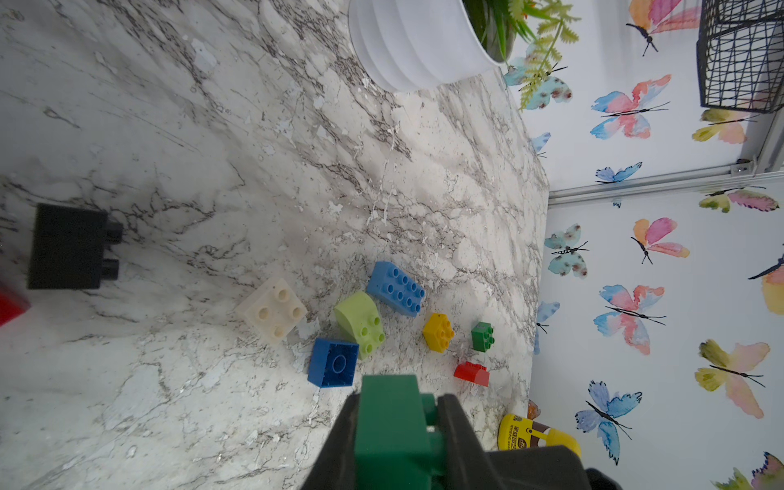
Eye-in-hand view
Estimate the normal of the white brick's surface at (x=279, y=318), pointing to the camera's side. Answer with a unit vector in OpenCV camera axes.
x=0.66, y=-0.25, z=-0.71
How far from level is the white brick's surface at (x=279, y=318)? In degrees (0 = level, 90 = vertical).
14°
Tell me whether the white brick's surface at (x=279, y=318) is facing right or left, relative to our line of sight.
right
